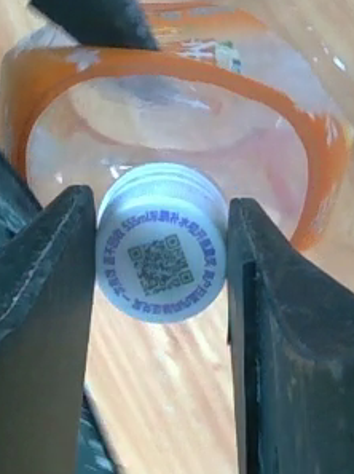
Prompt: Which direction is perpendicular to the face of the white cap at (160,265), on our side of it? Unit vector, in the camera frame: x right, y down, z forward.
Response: [-0.01, 0.46, -0.89]

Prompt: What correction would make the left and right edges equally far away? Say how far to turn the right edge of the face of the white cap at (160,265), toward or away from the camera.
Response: turn it 2 degrees away from the camera

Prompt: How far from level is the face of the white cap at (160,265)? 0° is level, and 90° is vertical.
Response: 38 degrees

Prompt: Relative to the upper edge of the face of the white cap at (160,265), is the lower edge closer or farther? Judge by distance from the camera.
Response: farther

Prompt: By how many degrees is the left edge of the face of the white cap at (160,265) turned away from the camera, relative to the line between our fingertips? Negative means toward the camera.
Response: -1

